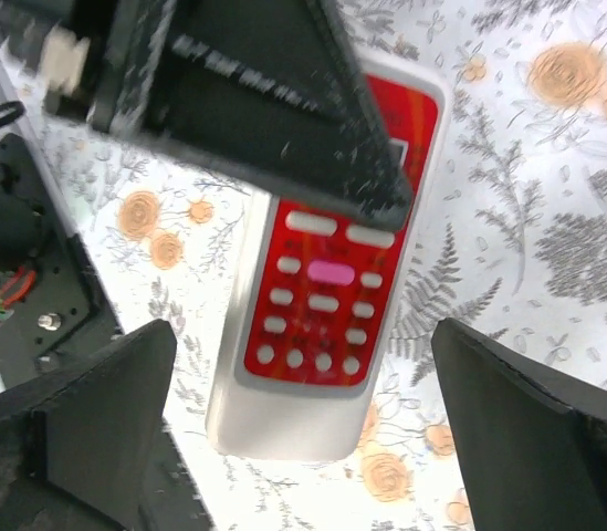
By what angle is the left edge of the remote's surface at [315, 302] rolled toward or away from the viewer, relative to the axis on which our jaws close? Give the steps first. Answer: Normal (right, down, forward): [0.25, 0.26, -0.93]
Line between the fingertips: [1.00, -0.01, -0.01]
Result: toward by 15°
